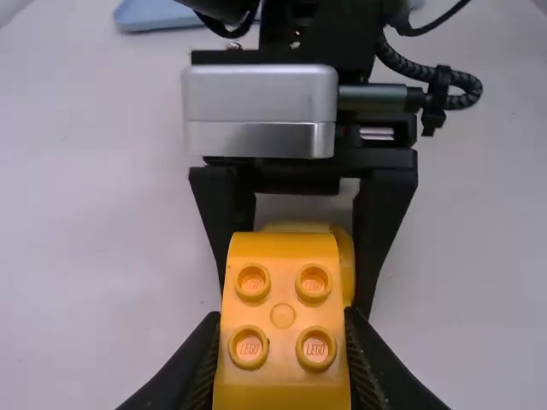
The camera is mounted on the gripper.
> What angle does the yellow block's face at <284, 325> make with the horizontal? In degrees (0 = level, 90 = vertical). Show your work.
Normal (right, down, forward): x=-0.06, y=-0.55, z=-0.83
Up: x=-0.10, y=-0.61, z=-0.79
Result: 4 deg
